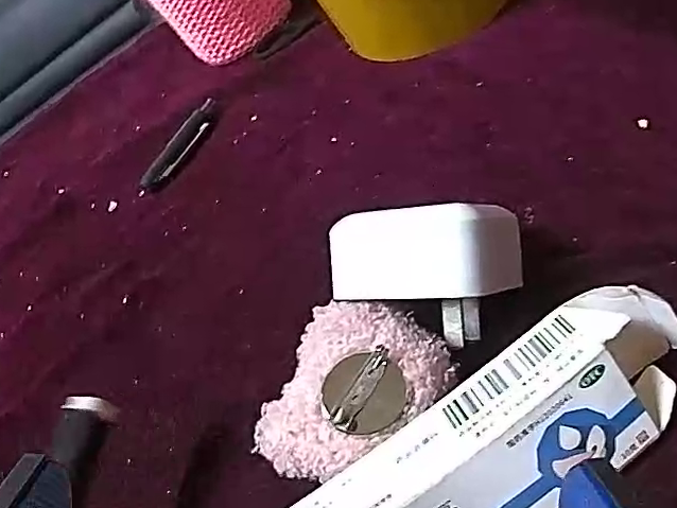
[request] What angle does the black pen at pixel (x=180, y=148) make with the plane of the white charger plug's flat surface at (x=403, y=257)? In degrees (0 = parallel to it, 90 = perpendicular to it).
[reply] 29 degrees
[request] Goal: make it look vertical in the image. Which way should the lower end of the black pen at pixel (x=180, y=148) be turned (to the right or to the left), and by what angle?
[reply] turn it to the right by 39 degrees
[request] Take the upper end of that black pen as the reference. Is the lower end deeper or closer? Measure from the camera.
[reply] closer
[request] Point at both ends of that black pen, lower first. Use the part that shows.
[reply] (x=144, y=194) and (x=216, y=103)
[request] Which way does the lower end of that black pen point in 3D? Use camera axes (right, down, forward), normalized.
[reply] x=-0.51, y=0.79, z=-0.34
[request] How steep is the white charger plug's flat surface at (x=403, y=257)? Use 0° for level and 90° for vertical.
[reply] 31 degrees
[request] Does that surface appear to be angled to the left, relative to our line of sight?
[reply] yes
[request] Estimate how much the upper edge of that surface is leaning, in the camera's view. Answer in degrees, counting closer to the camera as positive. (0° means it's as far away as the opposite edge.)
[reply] -7
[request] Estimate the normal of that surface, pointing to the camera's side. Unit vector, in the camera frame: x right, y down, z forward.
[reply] x=-0.59, y=-0.11, z=-0.80
